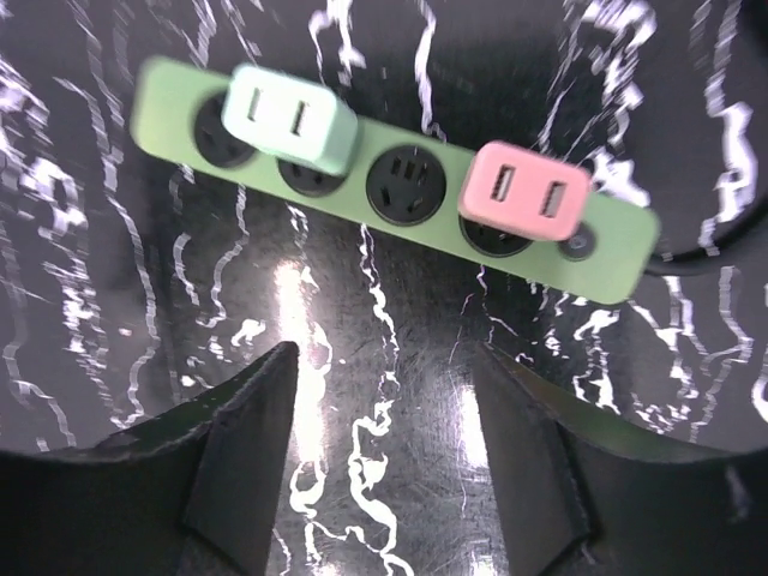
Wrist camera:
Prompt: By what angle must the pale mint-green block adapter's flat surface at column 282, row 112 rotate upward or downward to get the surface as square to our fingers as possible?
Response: Turn it down by 44°.

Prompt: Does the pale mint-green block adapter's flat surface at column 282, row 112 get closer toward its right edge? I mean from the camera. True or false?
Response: True.

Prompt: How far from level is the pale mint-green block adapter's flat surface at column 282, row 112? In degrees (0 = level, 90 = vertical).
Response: 4°.

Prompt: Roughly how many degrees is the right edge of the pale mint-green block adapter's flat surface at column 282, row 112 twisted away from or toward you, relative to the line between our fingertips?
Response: Toward by 8°.

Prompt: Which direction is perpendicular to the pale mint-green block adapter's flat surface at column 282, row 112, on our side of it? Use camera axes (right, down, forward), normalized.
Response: x=-0.15, y=0.09, z=-0.98

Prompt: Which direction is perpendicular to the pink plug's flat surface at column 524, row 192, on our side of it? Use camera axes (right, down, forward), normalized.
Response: x=-0.12, y=0.13, z=-0.98

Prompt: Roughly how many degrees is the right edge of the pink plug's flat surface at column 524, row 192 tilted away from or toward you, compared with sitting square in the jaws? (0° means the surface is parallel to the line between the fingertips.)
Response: Toward by 6°.

